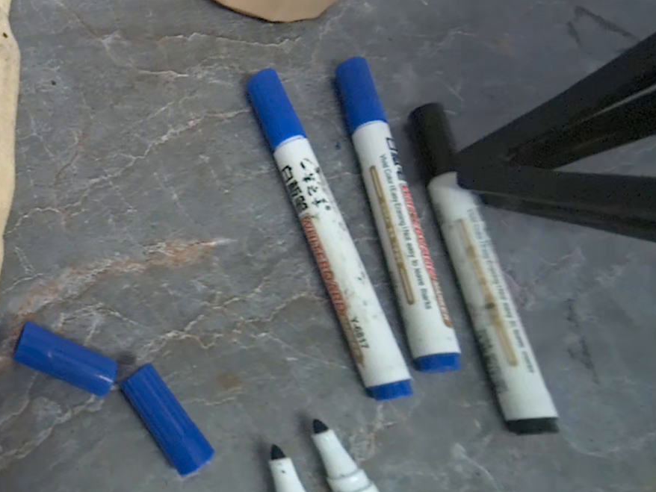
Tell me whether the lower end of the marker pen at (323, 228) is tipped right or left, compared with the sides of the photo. Right
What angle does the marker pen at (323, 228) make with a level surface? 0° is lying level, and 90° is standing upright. 0°
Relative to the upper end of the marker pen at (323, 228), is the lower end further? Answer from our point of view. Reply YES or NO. NO
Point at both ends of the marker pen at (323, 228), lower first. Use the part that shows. (395, 398) and (257, 73)
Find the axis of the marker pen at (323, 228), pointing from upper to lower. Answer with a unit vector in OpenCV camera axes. [0.35, 0.91, -0.21]
